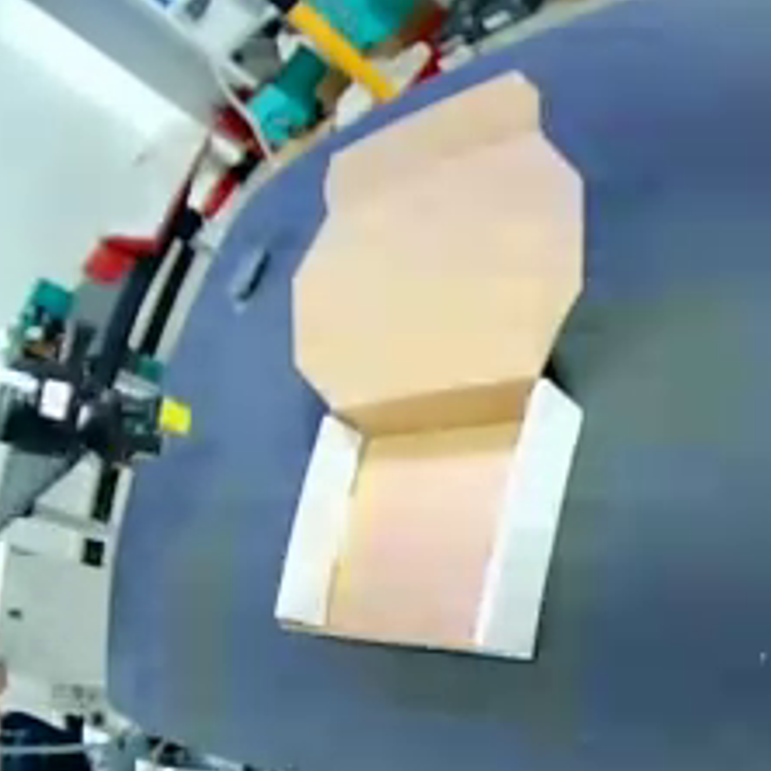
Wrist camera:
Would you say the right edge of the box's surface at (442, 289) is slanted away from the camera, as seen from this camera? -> Nope.
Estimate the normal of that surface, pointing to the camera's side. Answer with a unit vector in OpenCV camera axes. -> x=-0.76, y=0.05, z=-0.64
